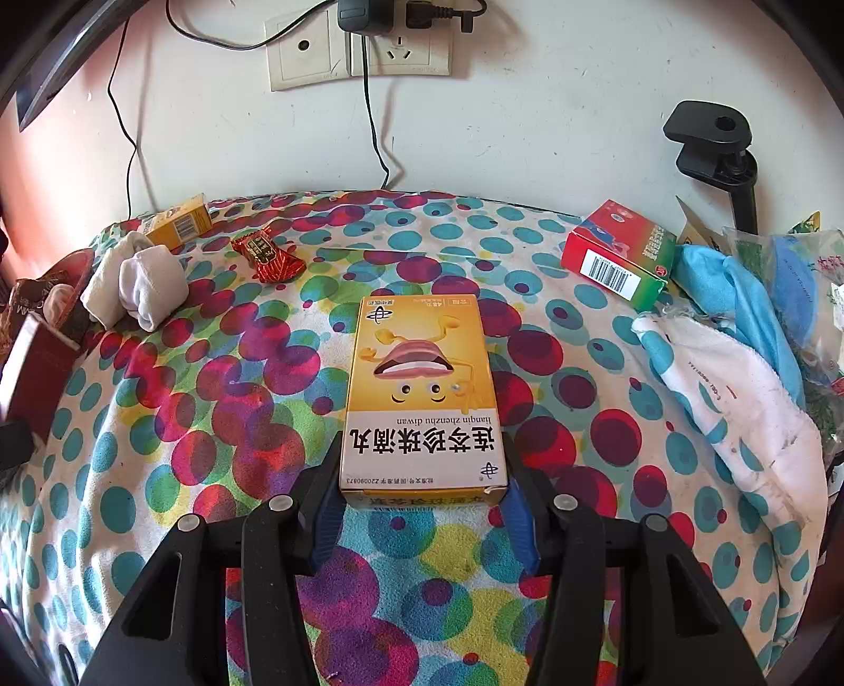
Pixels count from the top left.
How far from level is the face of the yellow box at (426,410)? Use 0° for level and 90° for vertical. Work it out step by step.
Normal (right, down, forward): x=-0.01, y=-0.66, z=-0.75
Up: x=0.00, y=-0.65, z=-0.76
Result: 1 degree
